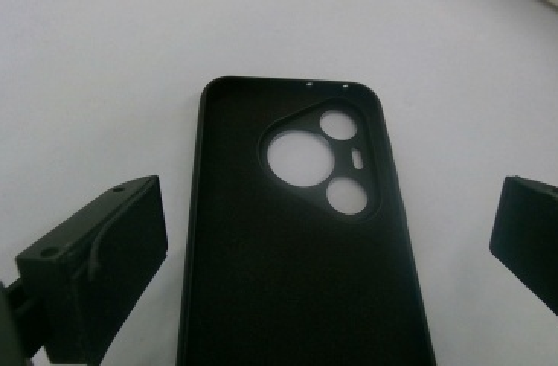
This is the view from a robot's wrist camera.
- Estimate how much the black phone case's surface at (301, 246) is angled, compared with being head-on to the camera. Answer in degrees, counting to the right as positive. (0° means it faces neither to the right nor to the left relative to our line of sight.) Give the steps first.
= Normal (right, down, forward): [0.10, -0.46, -0.88]
Result: 10
